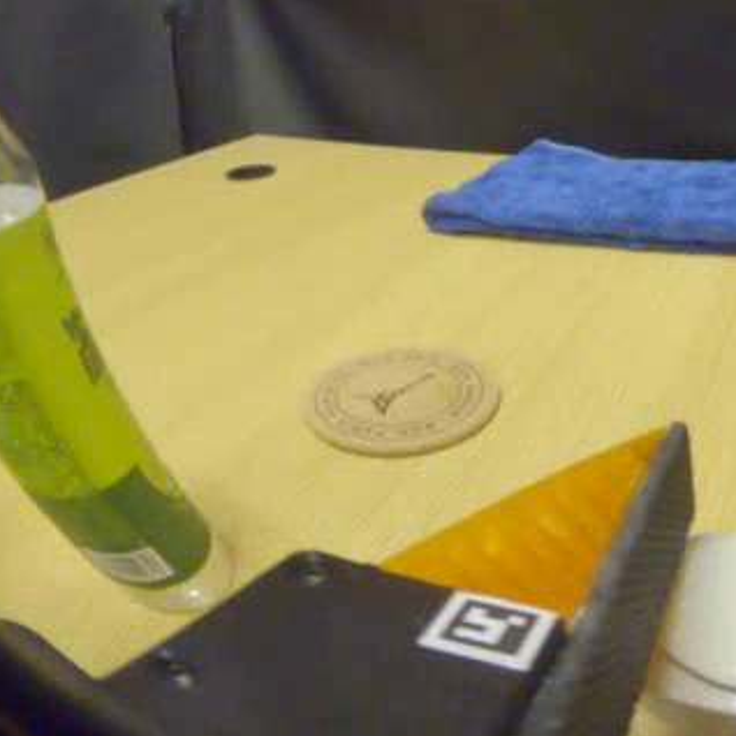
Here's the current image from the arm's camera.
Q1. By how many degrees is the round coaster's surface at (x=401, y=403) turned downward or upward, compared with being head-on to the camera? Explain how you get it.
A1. Normal (right, down, forward): x=-0.19, y=-0.85, z=-0.49
Result: Upward by 56°

